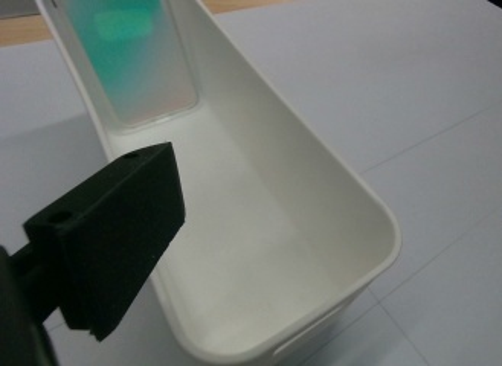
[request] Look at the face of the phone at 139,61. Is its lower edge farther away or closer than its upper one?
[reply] farther away
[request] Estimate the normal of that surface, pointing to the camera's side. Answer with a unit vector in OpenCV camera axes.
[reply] [0.35, 0.47, -0.81]
